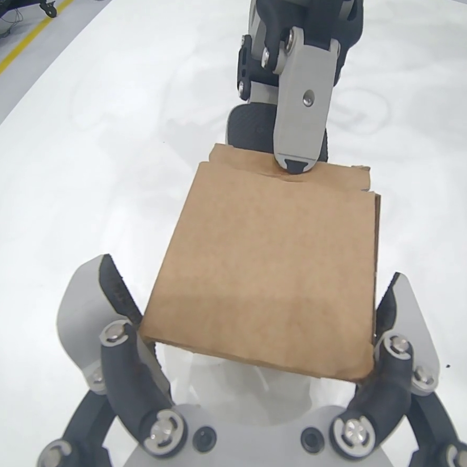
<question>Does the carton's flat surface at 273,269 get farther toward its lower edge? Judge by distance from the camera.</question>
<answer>nope</answer>
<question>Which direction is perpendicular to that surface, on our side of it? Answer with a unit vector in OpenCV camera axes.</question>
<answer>(-0.08, -0.52, -0.85)</answer>
